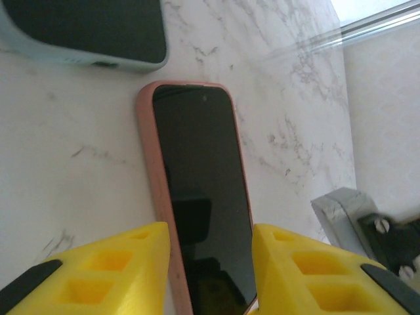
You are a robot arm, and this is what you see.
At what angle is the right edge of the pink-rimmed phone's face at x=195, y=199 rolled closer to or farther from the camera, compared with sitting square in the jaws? Farther from the camera by 52 degrees.
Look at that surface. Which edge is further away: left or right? The right edge.
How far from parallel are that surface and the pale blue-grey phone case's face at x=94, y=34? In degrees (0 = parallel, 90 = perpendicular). 1 degree.
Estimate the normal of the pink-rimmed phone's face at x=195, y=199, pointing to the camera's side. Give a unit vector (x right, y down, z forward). x=0.78, y=-0.08, z=-0.62
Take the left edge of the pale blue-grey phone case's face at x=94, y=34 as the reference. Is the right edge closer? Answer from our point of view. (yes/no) No.
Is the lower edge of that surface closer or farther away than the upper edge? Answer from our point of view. Closer.
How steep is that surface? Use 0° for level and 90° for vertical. 1 degree.
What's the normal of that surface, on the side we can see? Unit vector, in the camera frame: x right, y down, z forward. x=0.78, y=-0.08, z=-0.62
